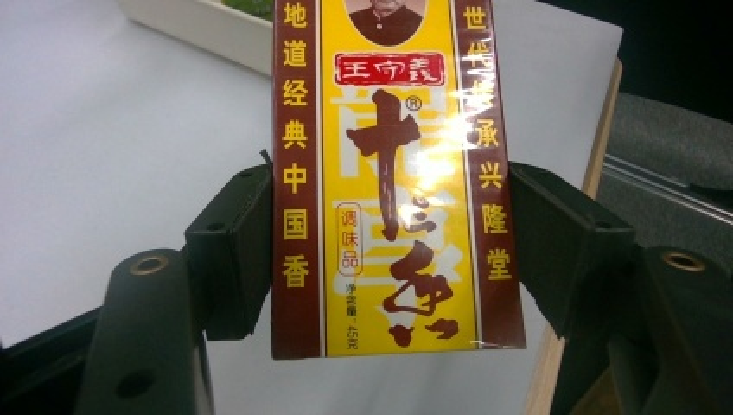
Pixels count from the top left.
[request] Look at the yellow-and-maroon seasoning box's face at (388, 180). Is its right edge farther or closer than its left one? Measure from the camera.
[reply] farther
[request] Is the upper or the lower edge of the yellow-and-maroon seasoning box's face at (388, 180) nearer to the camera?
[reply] lower
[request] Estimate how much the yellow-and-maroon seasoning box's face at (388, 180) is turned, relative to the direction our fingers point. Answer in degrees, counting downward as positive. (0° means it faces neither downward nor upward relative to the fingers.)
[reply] -28
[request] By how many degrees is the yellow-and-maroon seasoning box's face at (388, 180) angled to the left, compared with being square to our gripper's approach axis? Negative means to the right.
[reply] -6
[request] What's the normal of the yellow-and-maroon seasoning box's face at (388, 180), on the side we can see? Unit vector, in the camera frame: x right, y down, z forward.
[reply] x=0.10, y=-0.18, z=-0.98
